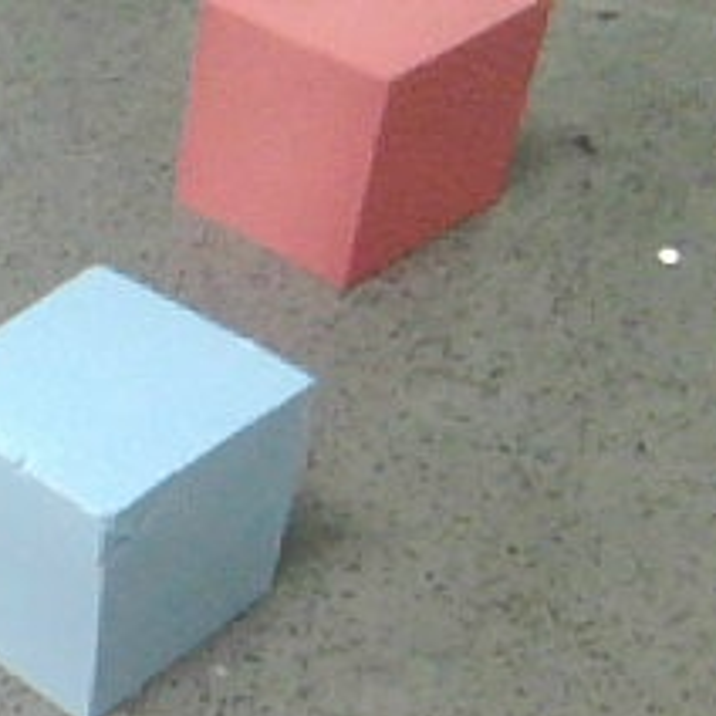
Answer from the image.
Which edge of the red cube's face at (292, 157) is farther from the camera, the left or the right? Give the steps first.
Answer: Normal (right, down, forward): [-0.63, 0.41, -0.66]
Result: The left edge
